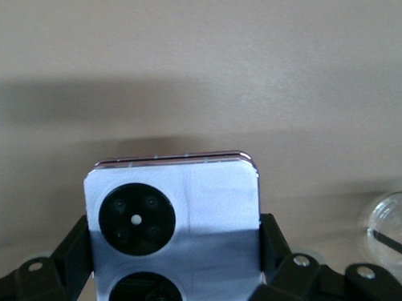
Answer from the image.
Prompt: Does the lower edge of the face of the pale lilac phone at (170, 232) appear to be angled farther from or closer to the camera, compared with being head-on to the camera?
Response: Farther.

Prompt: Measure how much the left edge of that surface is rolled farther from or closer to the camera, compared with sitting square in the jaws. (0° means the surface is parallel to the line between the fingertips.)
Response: 1 degree closer.

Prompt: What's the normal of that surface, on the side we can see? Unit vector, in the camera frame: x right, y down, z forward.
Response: x=0.04, y=0.23, z=-0.97

